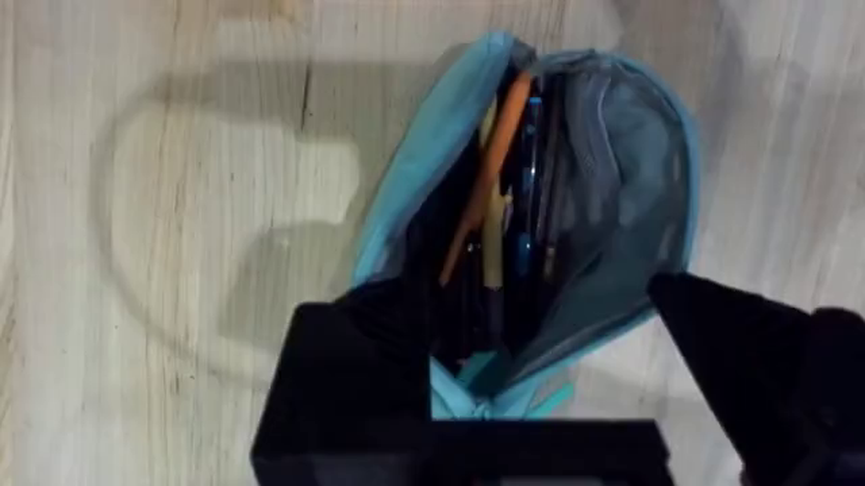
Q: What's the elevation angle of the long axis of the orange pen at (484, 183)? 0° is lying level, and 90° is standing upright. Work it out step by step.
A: Ends: upper (528, 72); lower (442, 286)
Axis, lower to upper (right, down, forward): [0.36, -0.92, -0.12]
Up: [0.16, 0.16, -0.97]
Result: 2 degrees
